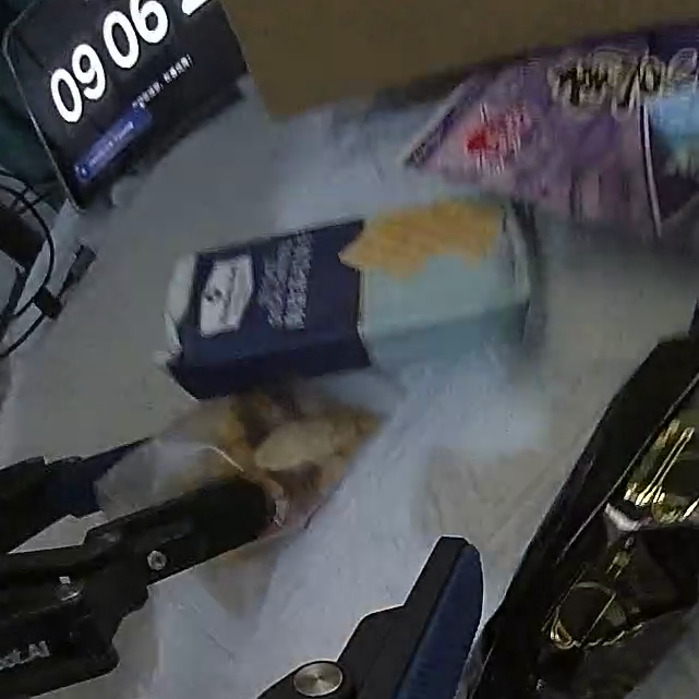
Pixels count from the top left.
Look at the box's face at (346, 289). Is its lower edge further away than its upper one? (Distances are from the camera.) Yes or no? No.
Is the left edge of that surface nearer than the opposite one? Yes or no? No.
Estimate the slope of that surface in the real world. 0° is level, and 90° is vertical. 24°.
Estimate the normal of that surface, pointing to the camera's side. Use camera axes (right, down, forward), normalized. (-0.27, -0.52, -0.81)
